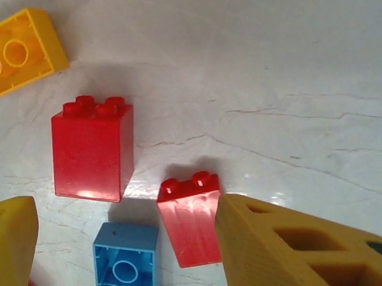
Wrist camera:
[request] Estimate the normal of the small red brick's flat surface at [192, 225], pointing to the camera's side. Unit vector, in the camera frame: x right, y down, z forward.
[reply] (-0.01, 0.34, -0.94)
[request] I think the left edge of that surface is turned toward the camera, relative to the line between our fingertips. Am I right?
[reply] Nope.
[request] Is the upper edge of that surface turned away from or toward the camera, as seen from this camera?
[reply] Toward.
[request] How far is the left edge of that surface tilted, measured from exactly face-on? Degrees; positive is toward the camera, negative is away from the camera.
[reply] -2
